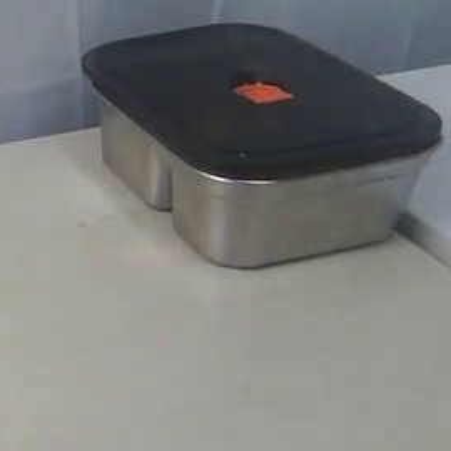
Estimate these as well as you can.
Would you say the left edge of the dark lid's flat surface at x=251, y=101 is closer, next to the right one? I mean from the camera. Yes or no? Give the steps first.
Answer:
Normal (right, down, forward): x=0.09, y=-0.87, z=-0.48
Result: Yes
